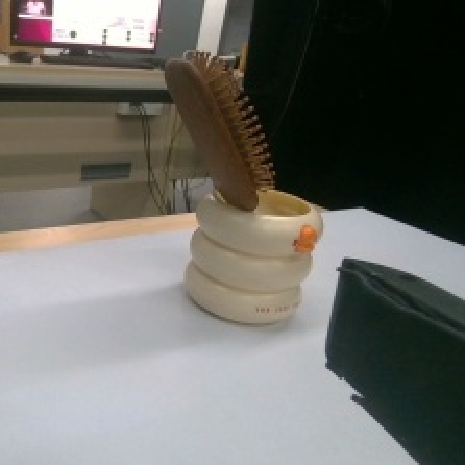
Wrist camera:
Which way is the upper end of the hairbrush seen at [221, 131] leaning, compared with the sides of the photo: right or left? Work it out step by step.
Ends: upper [187, 50]; lower [254, 209]
Result: left
